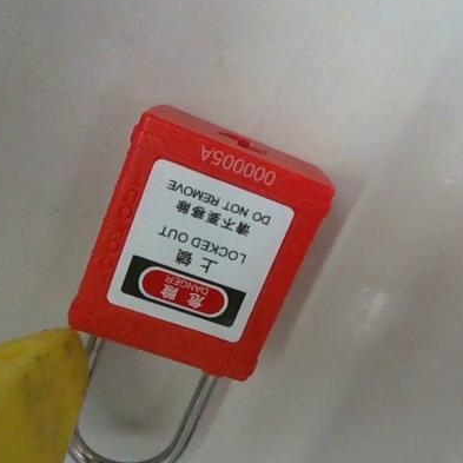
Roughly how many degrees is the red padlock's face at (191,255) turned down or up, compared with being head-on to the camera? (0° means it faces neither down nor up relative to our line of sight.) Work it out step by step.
Normal (right, down, forward): (-0.01, 0.34, -0.94)
Result: Down by 23°.

